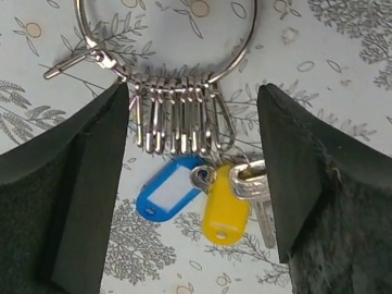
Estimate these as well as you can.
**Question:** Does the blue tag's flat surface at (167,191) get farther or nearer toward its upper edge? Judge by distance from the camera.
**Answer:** nearer

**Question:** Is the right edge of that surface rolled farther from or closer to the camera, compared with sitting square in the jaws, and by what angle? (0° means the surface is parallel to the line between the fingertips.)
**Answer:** closer to the camera by 3 degrees

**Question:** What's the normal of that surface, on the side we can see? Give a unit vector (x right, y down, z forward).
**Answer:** (-0.06, 0.57, -0.82)

